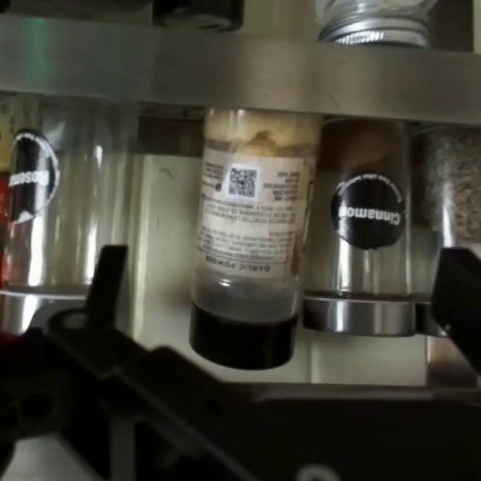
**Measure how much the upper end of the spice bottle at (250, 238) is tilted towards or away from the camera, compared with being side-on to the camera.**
Towards by 3°.

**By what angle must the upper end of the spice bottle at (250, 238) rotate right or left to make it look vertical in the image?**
Turn it left by 4°.

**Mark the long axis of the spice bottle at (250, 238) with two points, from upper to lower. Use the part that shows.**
(258, 110) and (242, 370)

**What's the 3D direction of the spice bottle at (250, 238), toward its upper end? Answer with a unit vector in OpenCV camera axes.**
(0.06, -1.00, -0.05)

